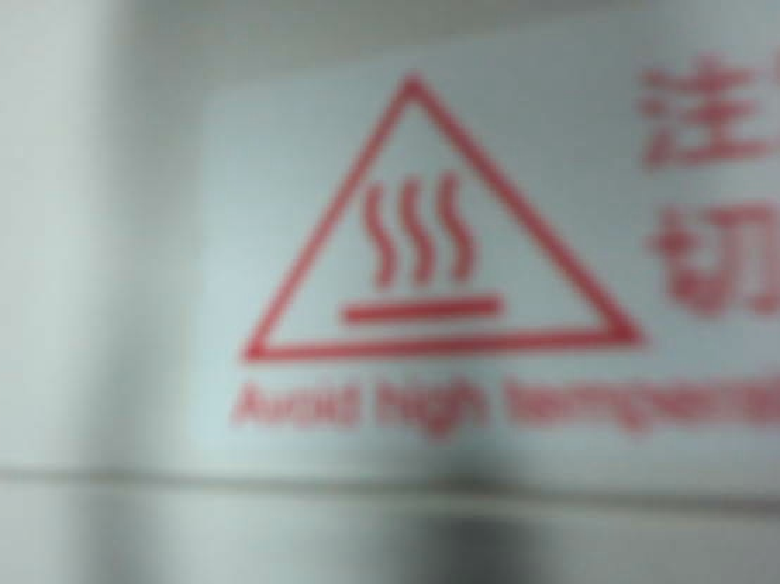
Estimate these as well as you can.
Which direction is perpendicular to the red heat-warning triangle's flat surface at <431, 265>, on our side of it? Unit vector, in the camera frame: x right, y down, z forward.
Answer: x=-0.35, y=-0.18, z=-0.92
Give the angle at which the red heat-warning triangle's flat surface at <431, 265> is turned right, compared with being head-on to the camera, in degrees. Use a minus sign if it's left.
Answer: -17
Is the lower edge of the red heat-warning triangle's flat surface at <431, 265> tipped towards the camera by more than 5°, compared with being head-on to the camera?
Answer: yes
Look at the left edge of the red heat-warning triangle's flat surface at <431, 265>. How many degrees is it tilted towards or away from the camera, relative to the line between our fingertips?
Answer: away by 25°
